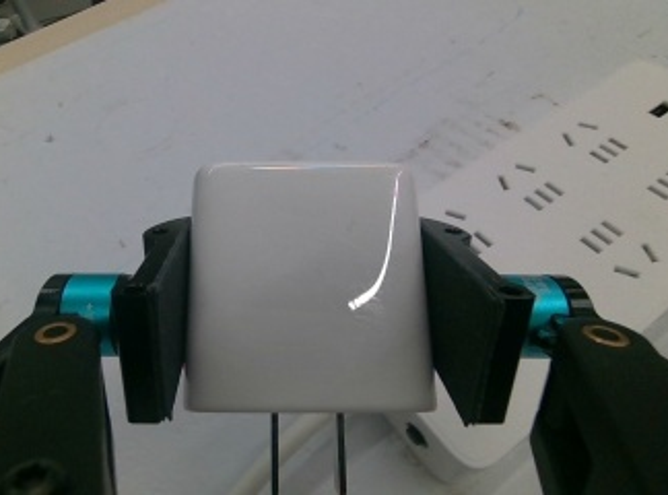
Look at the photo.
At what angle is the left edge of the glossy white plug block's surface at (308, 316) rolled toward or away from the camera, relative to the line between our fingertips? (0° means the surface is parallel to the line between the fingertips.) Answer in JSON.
{"direction": "away", "degrees": 1}

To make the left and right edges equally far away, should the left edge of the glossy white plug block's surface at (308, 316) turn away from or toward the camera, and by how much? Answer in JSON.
{"turn": "away", "degrees": 5}

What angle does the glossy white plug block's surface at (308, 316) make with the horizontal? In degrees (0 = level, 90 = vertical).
29 degrees.

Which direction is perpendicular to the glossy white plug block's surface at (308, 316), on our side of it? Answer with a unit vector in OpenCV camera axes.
[0.14, -0.09, -0.99]

